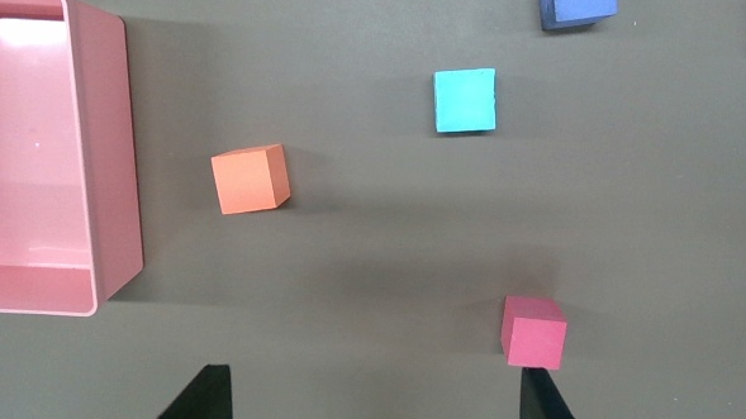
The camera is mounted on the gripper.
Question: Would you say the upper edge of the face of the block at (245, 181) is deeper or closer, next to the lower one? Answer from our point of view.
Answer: Closer

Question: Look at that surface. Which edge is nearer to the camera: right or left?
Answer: The right edge

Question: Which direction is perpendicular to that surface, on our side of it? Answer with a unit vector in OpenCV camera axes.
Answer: x=-0.08, y=0.23, z=-0.97

